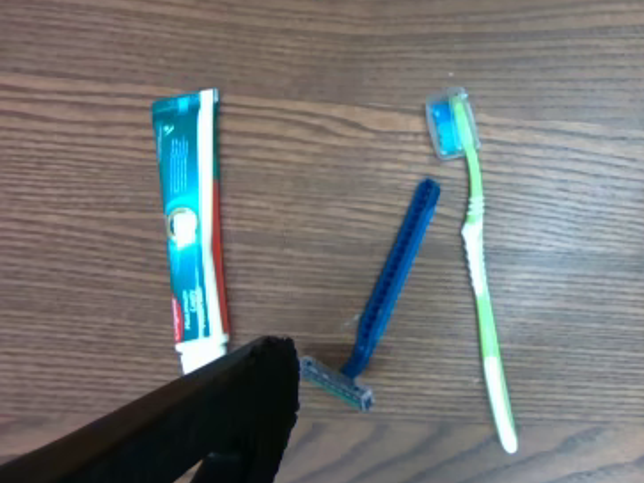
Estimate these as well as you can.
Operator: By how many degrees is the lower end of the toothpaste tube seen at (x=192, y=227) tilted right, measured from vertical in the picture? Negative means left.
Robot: 4
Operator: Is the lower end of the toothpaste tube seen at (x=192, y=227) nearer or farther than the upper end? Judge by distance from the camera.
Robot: nearer
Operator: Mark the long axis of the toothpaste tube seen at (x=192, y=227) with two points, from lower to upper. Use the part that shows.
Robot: (x=203, y=369) and (x=183, y=89)
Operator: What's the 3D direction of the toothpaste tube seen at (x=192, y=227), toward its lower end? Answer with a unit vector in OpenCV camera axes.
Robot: [0.13, 0.98, -0.15]
